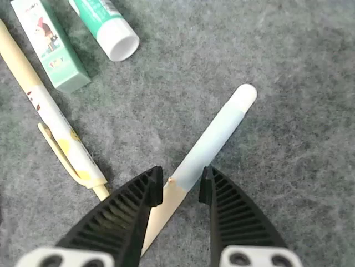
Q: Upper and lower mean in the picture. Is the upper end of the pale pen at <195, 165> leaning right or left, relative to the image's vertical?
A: right
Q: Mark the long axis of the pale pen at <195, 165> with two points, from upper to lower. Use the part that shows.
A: <250, 84> and <135, 251>
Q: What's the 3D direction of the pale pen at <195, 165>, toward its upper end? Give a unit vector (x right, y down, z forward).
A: (0.57, -0.82, 0.04)
